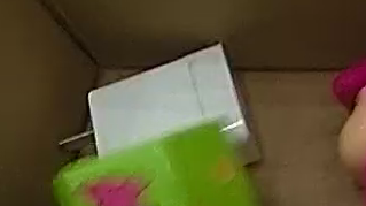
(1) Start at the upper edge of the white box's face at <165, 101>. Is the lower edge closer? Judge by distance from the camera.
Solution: Yes.
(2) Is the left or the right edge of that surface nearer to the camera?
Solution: Right.
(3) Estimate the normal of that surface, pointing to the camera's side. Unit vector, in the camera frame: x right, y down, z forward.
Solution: (-0.30, -0.41, -0.86)
